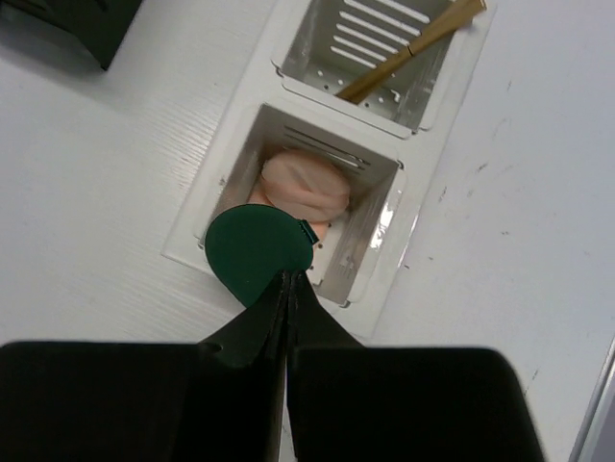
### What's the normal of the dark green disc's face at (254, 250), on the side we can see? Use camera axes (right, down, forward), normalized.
x=-0.18, y=0.28, z=-0.94

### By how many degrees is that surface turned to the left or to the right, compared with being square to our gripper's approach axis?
12° to the left

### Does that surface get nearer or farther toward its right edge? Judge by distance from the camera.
nearer

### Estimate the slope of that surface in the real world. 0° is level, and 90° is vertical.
26°

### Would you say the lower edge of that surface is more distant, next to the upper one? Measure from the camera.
yes

